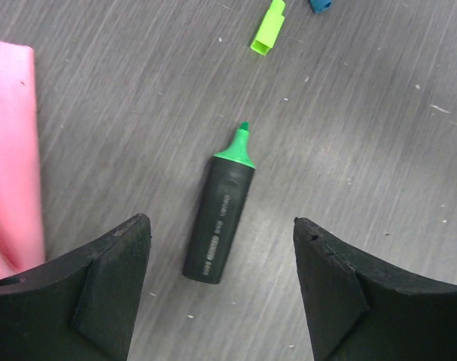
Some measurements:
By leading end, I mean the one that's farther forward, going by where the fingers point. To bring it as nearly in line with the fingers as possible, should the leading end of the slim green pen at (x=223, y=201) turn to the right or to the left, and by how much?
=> Turn it left by 19 degrees.
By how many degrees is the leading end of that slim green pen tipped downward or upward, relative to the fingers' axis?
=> Up by 36 degrees.
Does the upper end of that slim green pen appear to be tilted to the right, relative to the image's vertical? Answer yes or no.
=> Yes.
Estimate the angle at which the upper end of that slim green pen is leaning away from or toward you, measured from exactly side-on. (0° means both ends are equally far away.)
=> 0 degrees.
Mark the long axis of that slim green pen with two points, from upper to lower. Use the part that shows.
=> (x=245, y=122) and (x=201, y=282)
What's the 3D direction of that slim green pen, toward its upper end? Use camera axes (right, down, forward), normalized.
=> (0.26, -0.96, 0.07)
